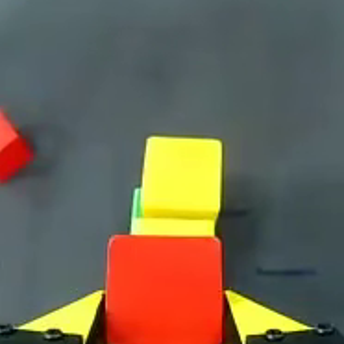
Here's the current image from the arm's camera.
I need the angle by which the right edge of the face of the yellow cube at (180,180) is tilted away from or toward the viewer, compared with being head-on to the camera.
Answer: Toward by 2 degrees.
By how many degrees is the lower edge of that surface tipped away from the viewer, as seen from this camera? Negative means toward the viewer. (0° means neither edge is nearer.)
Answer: -22
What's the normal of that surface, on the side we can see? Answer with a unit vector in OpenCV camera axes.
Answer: (-0.06, -0.40, -0.92)
